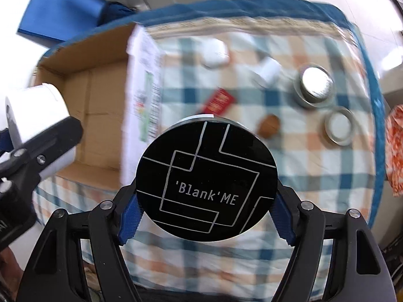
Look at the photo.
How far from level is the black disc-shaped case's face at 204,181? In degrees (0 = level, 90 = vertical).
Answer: 19 degrees
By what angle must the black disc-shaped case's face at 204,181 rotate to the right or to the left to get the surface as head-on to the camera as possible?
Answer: turn it 1 degree to the right
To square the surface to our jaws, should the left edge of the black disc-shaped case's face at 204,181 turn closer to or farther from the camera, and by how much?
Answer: 0 degrees
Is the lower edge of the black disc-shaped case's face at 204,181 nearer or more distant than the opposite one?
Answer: more distant
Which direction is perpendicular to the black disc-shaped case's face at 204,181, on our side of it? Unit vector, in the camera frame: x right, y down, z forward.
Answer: [-0.03, 0.32, -0.95]
